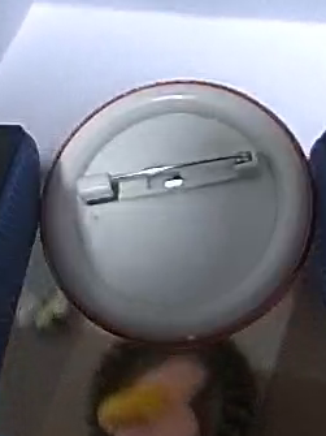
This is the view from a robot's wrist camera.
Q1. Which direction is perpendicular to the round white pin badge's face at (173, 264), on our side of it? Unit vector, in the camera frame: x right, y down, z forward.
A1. [-0.15, -0.14, -0.98]

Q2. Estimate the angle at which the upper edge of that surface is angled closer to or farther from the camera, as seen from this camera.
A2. 5° farther.

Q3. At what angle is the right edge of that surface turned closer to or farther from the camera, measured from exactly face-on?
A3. 8° closer.

